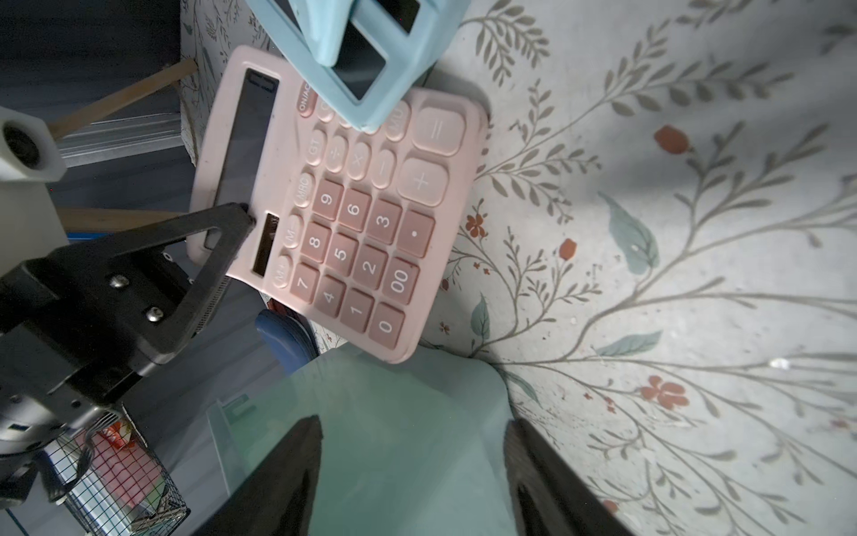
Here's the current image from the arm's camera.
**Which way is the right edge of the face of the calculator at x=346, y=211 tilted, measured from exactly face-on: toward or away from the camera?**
Toward the camera

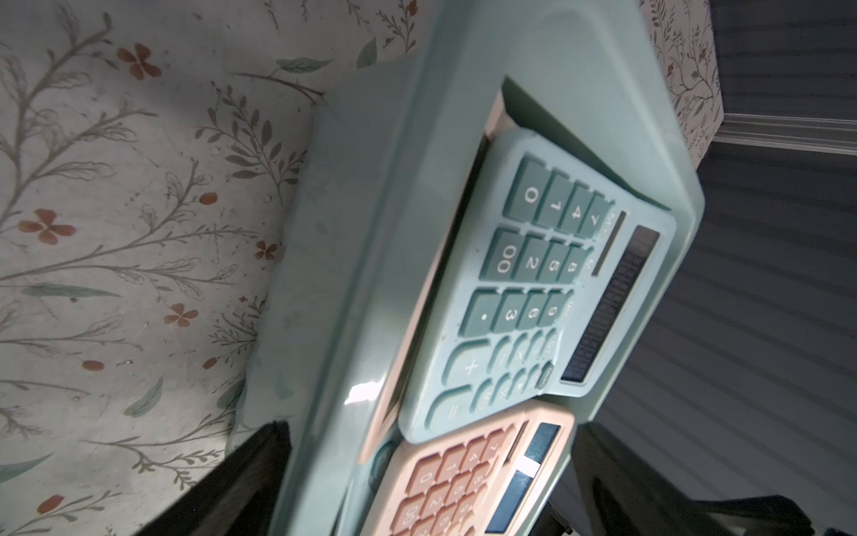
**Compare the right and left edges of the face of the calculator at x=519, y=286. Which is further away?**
The right edge

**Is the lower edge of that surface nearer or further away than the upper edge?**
Further away

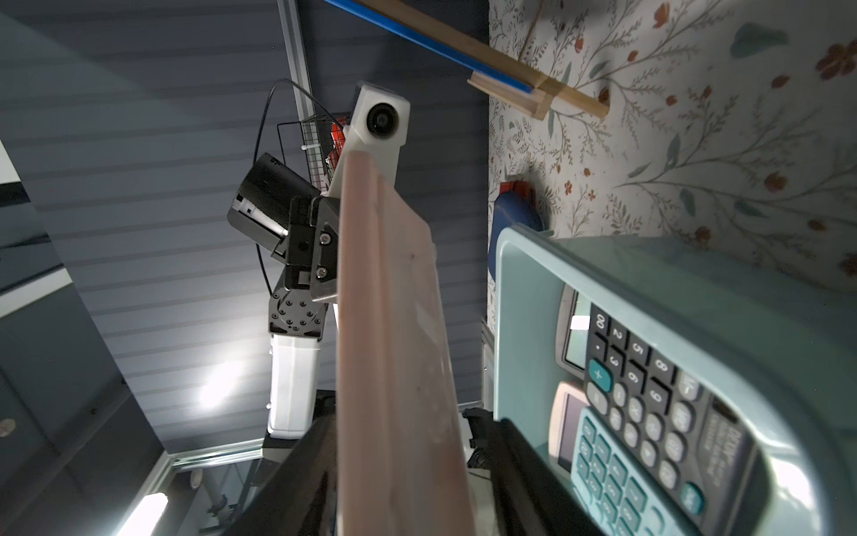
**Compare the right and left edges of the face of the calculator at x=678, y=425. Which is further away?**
The left edge

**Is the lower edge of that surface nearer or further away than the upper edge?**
Further away

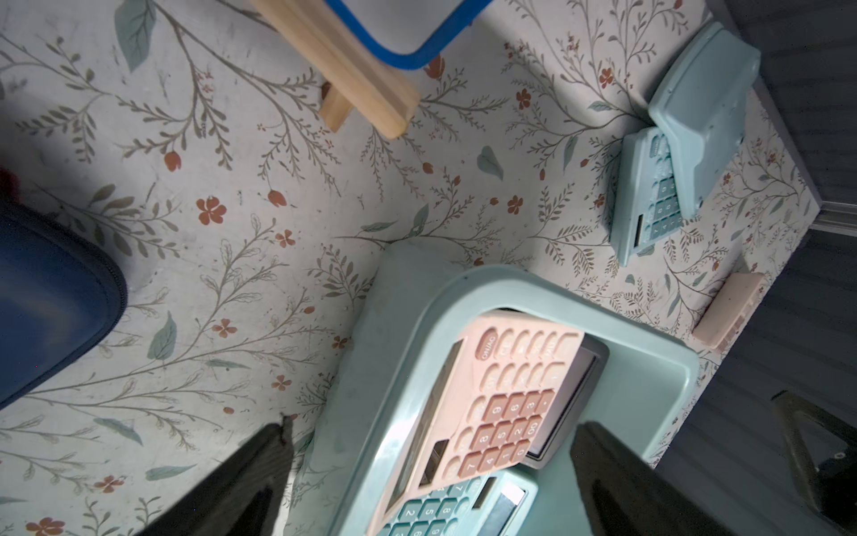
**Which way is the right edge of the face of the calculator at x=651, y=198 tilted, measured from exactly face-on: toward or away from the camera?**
Away from the camera

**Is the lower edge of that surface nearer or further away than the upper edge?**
Further away

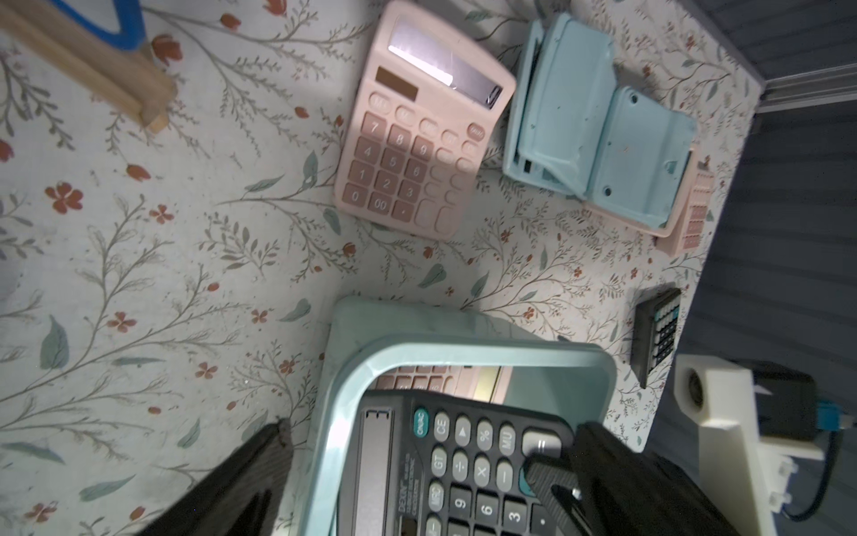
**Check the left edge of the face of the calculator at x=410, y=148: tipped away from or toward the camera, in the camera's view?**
Toward the camera

